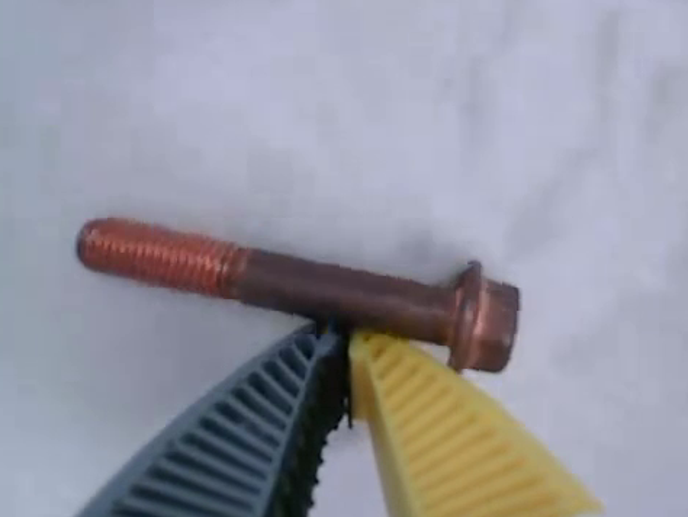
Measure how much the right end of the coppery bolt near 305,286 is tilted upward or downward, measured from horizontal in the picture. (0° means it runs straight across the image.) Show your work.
Ends: right 518,328; left 76,242
Result: down by 11°
